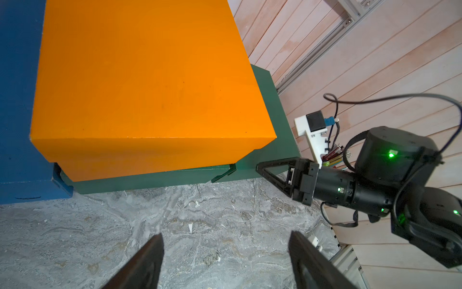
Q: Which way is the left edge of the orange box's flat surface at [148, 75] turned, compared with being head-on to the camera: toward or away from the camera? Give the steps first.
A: Normal (right, down, forward): [0.52, -0.41, -0.75]
Result: toward the camera
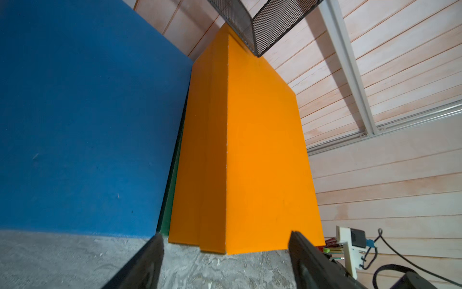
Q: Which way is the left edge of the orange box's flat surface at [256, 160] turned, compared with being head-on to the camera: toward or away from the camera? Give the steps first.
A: Normal (right, down, forward): [0.70, -0.32, -0.64]
Result: toward the camera
